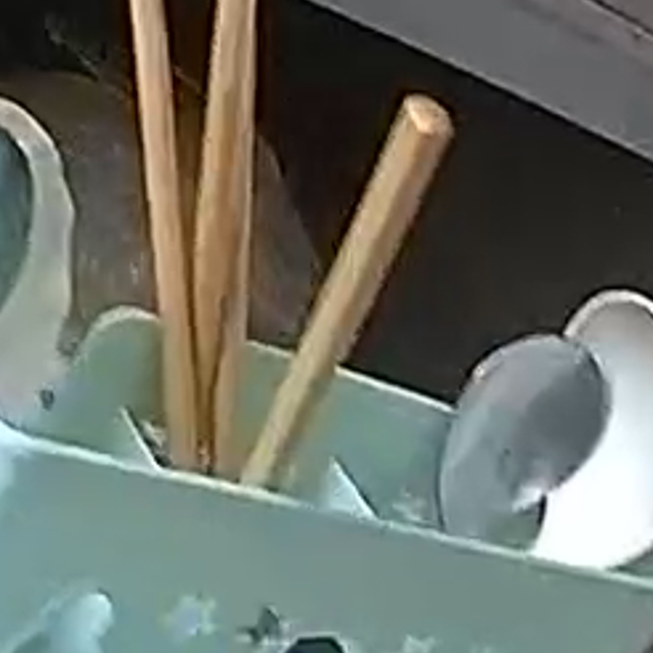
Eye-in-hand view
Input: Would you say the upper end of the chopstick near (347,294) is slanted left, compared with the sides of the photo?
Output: nope
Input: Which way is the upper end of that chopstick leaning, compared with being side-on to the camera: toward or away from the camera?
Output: toward
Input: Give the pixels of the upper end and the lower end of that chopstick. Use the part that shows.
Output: (433,100) and (255,486)
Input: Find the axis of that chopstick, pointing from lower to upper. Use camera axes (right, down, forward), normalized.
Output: (0.29, -0.62, -0.73)
